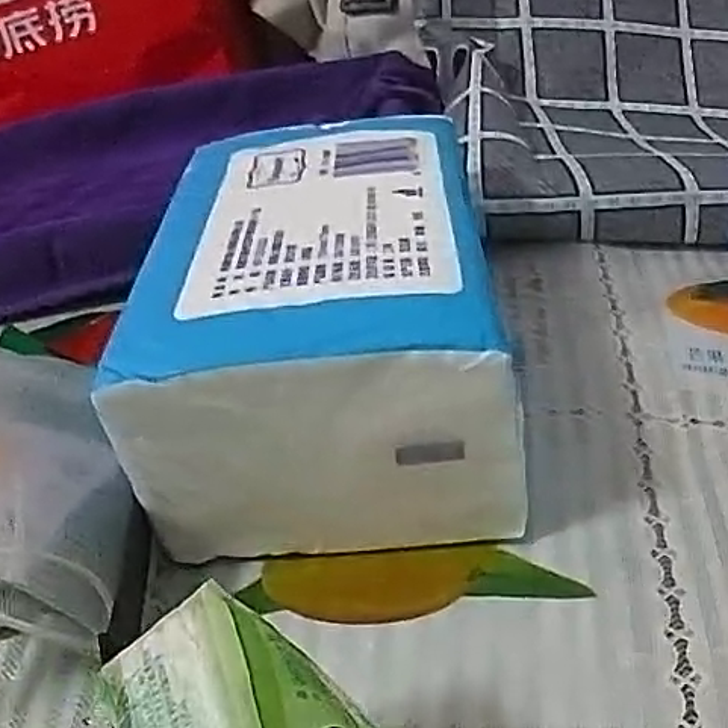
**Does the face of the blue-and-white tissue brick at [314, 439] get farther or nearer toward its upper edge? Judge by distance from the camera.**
nearer

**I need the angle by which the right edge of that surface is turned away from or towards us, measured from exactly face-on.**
towards by 4 deg

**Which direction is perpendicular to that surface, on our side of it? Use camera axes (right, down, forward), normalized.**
x=-0.01, y=0.52, z=-0.85

